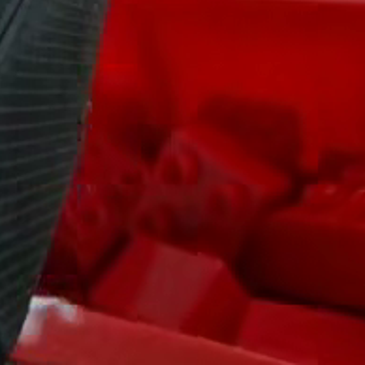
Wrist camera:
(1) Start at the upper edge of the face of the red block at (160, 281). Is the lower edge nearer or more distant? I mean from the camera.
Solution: Nearer
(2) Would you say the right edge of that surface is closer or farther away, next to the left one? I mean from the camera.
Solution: Closer
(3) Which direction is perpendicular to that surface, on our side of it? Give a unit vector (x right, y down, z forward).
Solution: (-0.38, -0.70, -0.61)
